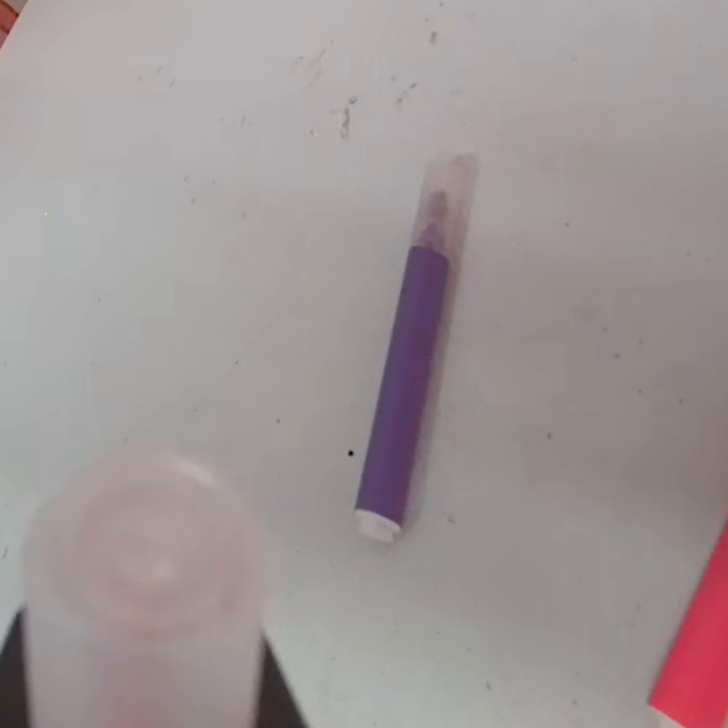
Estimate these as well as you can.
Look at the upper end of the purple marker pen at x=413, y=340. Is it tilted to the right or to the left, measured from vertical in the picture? Right.
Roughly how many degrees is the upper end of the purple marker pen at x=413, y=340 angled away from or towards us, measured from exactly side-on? Away by 23°.
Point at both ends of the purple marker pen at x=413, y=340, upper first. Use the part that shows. x=450, y=151 and x=374, y=540
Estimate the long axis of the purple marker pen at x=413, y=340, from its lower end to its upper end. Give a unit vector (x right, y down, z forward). x=0.24, y=-0.91, z=0.35
